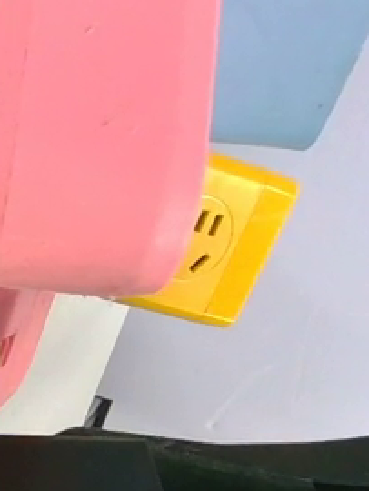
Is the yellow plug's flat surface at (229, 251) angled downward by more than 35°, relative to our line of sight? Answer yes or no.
no
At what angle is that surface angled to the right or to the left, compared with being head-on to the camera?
right by 15°
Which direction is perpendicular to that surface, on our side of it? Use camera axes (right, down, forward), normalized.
x=0.21, y=0.24, z=-0.95
